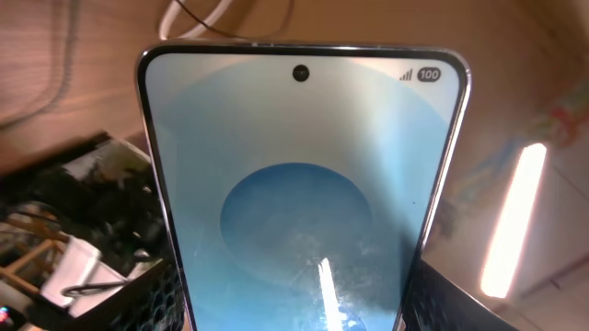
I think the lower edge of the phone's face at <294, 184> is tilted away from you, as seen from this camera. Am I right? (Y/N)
Y
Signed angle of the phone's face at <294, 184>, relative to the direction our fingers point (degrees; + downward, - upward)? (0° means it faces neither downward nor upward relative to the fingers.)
-1
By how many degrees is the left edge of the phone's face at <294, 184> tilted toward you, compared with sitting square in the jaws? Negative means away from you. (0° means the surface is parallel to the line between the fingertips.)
-2
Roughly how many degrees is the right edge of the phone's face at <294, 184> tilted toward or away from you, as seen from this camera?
2 degrees toward
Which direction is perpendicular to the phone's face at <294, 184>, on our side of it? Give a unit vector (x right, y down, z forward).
(-0.03, 0.42, -0.91)
